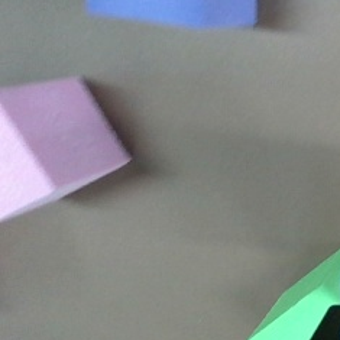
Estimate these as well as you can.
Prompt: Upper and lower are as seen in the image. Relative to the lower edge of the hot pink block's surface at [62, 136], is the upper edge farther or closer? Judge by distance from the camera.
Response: farther

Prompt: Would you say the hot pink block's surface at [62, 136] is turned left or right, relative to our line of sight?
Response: right

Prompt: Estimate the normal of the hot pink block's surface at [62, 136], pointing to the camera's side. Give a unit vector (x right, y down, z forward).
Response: [0.72, -0.40, -0.57]

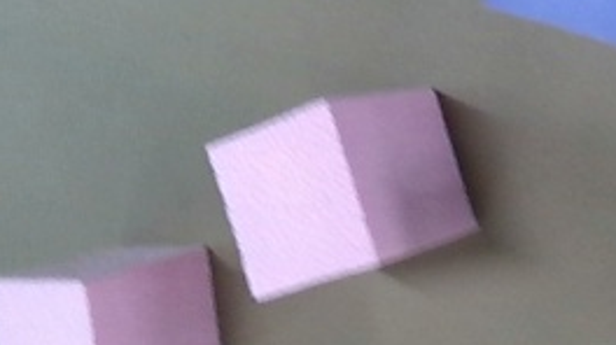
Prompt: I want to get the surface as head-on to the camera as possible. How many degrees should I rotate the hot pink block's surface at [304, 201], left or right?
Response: turn it right by 43°

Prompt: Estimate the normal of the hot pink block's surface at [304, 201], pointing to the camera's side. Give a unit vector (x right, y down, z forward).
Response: [-0.68, 0.15, -0.72]

